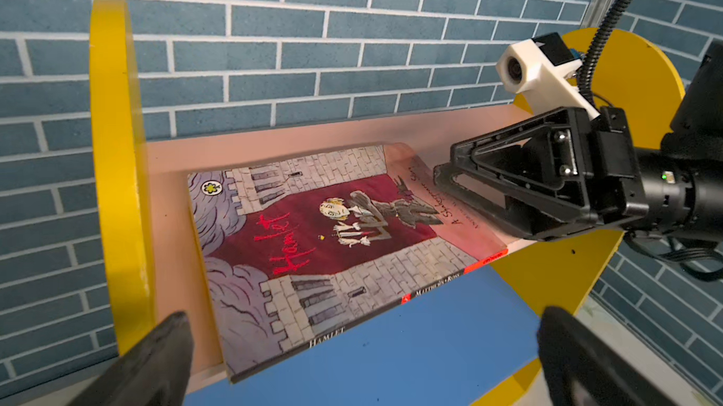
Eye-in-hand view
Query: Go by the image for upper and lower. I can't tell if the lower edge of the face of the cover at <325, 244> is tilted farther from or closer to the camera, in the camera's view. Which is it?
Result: closer
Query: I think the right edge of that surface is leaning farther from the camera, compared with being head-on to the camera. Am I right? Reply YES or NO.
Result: YES
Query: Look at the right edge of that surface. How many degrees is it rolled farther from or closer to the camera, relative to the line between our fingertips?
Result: 12 degrees farther
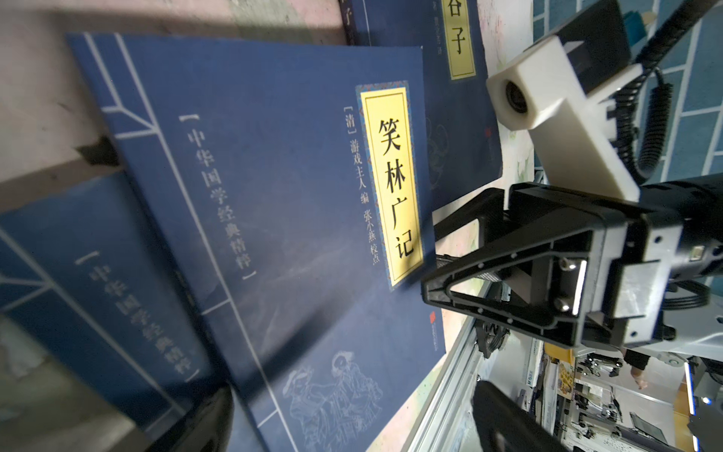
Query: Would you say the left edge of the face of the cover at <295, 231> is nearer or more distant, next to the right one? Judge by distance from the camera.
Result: nearer
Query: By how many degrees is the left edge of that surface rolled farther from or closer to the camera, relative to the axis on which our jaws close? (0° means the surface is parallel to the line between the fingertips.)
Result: 40 degrees closer
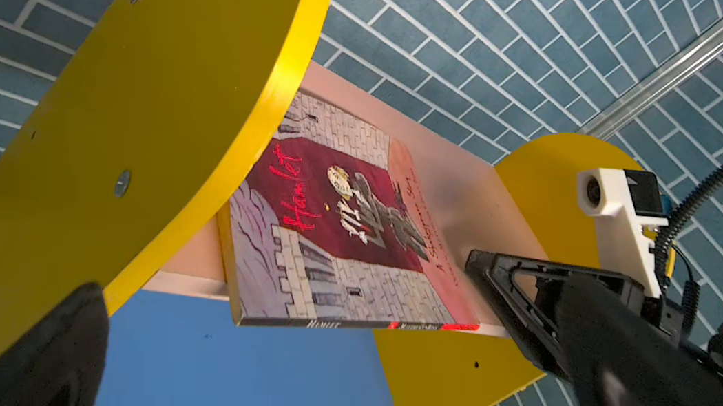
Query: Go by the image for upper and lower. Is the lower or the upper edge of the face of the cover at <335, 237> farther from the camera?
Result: upper
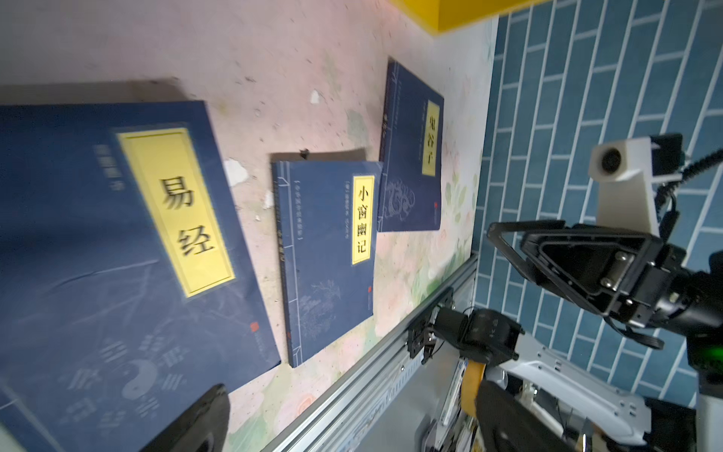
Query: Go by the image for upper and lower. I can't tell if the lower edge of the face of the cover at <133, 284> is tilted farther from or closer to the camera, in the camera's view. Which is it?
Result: farther
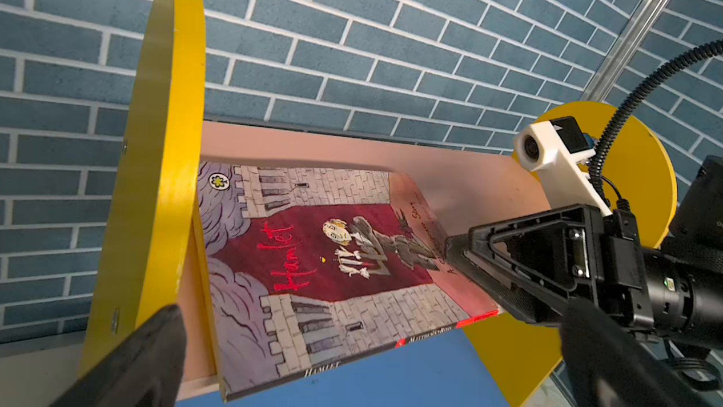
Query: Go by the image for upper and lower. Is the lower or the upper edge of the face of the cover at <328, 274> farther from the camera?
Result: upper
